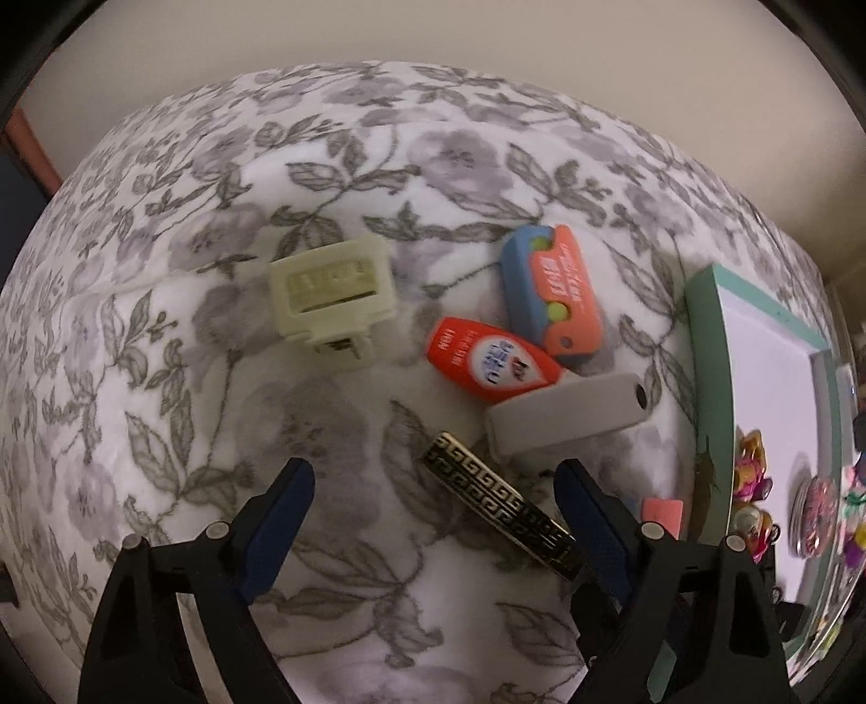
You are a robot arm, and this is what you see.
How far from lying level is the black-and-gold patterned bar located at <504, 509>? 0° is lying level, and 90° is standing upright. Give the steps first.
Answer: Ends: right <582, 570>; left <427, 445>
Axis, left to right (right, down, forward): [0.75, 0.62, -0.22]
Up: [0.04, -0.35, -0.94]
Result: 1 deg
